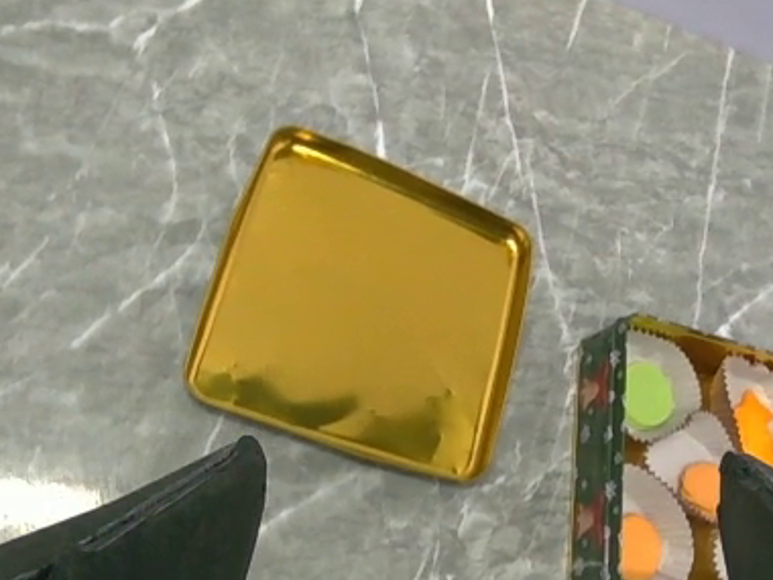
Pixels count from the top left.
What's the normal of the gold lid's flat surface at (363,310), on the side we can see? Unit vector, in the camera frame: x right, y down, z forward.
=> [0.31, -0.34, -0.89]
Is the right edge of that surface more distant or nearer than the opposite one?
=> More distant
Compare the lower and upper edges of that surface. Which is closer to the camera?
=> The lower edge
